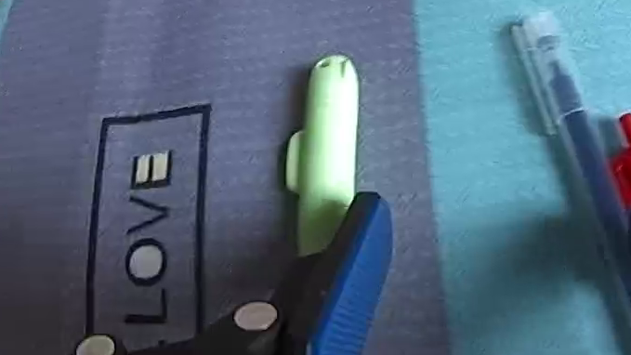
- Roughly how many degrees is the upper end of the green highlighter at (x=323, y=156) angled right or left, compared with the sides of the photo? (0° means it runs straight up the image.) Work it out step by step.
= Ends: upper (x=337, y=54); lower (x=313, y=258)
Result: right by 7°
